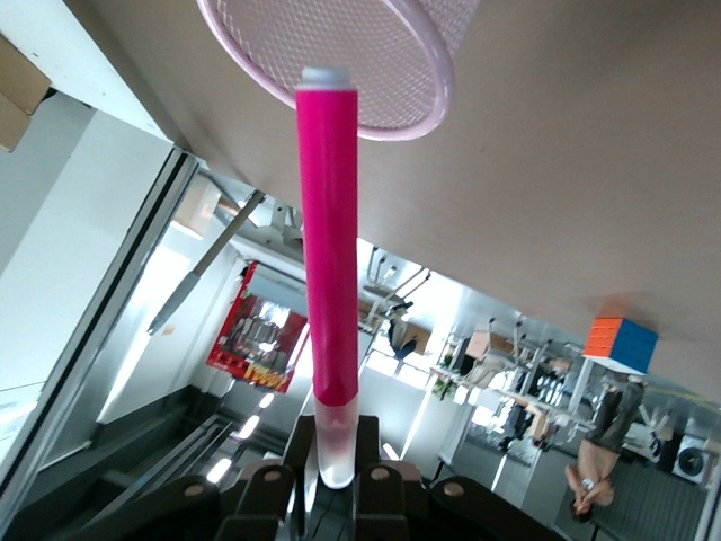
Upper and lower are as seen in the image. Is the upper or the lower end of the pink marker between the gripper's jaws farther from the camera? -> Lower
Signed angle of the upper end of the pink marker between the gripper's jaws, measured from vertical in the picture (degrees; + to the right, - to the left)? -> -3
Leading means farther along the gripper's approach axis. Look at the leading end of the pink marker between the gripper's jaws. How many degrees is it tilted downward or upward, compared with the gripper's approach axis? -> Down by 68 degrees
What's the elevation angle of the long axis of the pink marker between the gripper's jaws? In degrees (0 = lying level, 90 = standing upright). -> 48 degrees
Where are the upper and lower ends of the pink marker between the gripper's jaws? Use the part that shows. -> (321,68) and (340,489)
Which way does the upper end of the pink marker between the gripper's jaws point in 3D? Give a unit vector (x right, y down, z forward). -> (-0.01, -0.89, -0.45)
